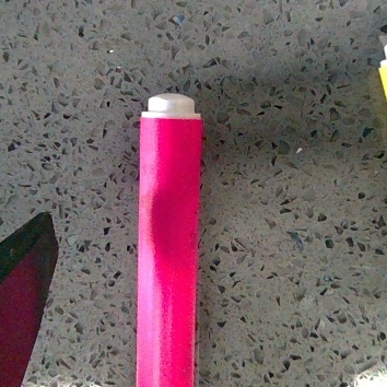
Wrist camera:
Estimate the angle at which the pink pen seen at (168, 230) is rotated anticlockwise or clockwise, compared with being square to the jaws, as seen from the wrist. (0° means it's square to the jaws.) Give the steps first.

Ends: upper (171, 94); lower (165, 386)
Axis, lower to upper (right, down, forward): x=0.03, y=-0.98, z=-0.20
Fingers: x=0.00, y=-0.62, z=0.78
Result: 0°

